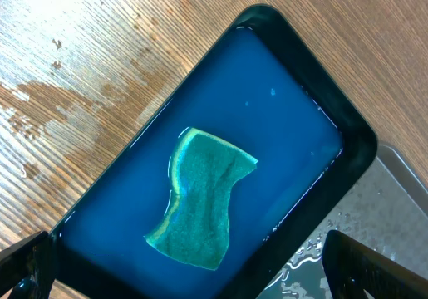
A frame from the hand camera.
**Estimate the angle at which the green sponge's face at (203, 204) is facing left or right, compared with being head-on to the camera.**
15° right.

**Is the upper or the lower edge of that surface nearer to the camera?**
The upper edge.

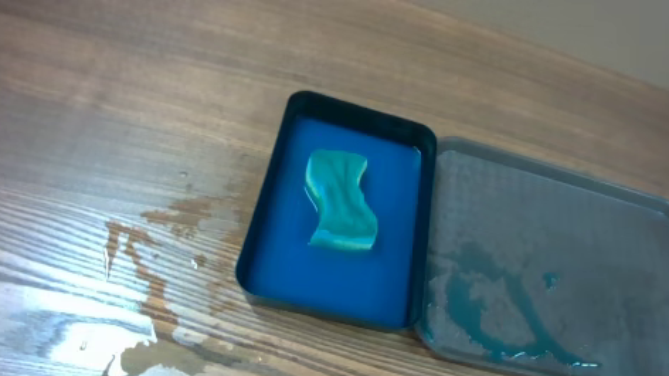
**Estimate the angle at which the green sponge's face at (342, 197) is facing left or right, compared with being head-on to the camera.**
11° right.

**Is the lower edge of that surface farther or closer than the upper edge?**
Closer.

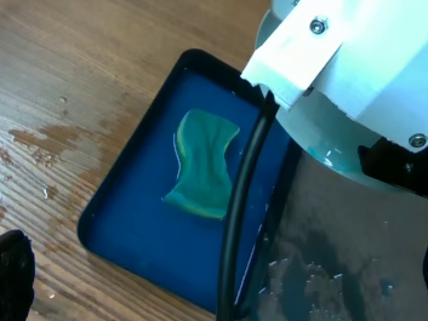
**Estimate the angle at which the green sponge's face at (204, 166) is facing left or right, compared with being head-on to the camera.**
16° right.

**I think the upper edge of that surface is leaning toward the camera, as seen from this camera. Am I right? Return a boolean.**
False

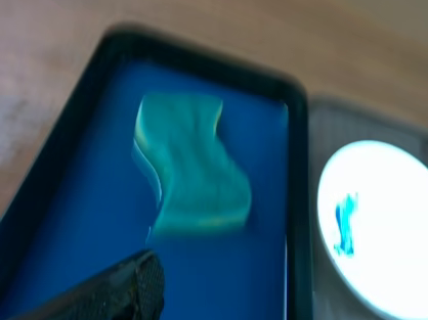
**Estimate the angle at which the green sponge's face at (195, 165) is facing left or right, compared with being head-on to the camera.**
12° right.

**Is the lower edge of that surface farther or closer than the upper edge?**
Closer.

